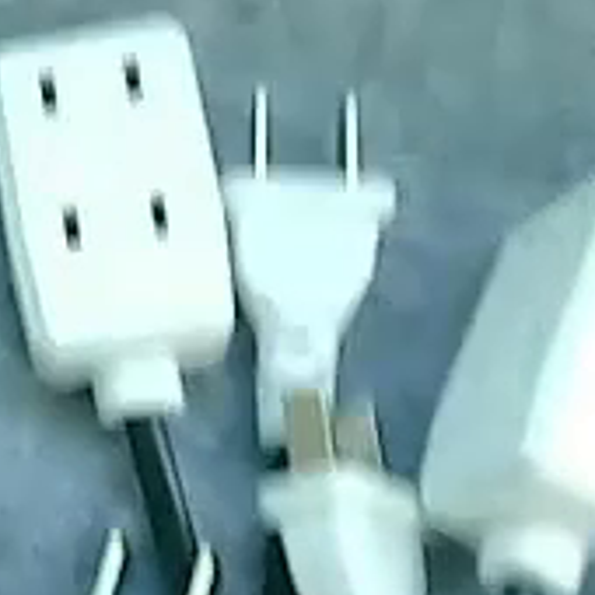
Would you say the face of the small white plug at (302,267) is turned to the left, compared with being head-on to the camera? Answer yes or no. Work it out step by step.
Normal (right, down, forward): (0.23, -0.24, -0.95)
Result: no

